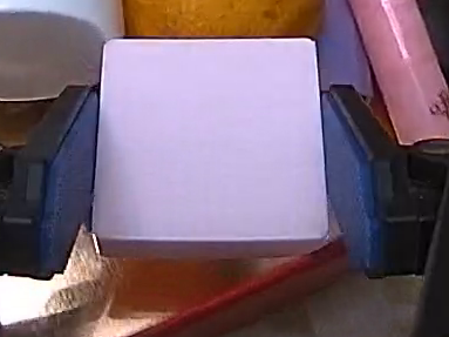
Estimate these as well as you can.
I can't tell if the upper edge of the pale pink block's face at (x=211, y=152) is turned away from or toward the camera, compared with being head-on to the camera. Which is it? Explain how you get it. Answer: Normal (right, down, forward): (-0.02, -0.22, -0.97)
Result: away from the camera
